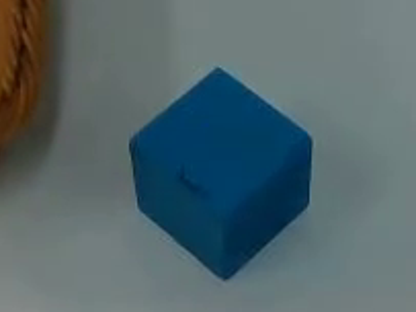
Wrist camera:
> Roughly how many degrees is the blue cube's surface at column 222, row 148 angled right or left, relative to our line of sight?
2 deg left
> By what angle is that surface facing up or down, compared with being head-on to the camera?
35 deg up
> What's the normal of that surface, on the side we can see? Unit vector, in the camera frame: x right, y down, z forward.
x=-0.04, y=-0.57, z=-0.82
